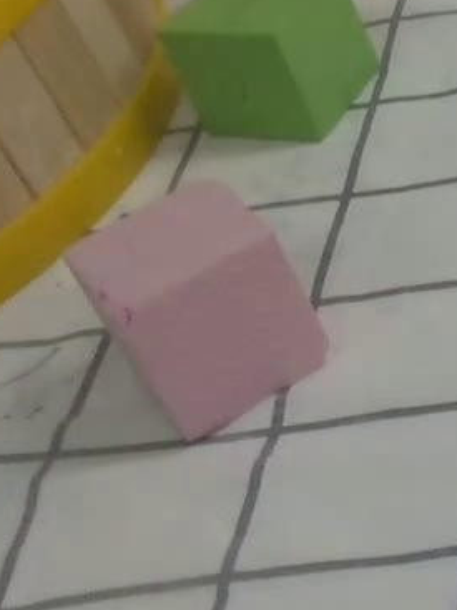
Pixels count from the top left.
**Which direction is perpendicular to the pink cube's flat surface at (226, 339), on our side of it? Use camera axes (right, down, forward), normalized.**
x=0.35, y=0.45, z=-0.82

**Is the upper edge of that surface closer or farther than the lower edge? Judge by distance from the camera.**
closer

